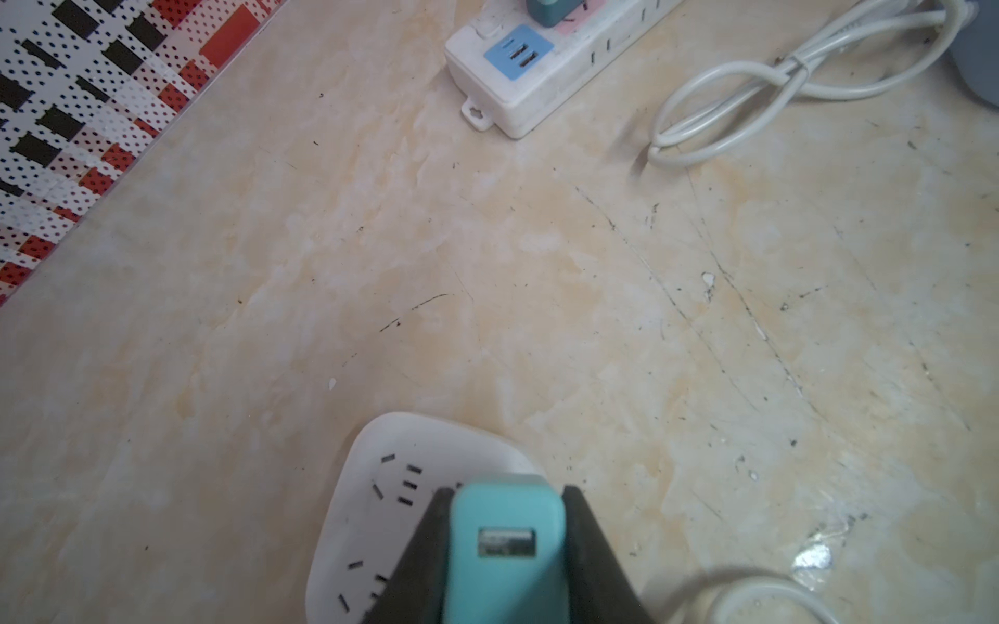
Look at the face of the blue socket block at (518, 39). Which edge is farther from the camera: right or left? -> The left edge
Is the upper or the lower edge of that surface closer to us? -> The lower edge
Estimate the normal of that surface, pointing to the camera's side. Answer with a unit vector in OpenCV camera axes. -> (-0.22, -0.29, -0.93)
